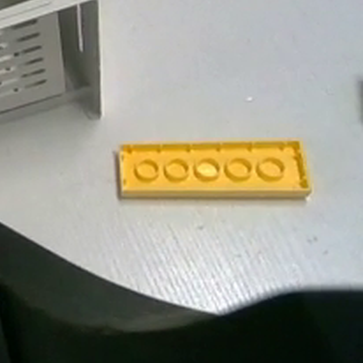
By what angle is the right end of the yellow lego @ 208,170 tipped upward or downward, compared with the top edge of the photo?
0°.
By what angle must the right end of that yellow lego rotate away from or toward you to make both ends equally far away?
Turn it 6° toward me.
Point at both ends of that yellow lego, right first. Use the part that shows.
309,171 and 119,170
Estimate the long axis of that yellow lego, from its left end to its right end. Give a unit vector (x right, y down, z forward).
(1.00, -0.02, 0.08)
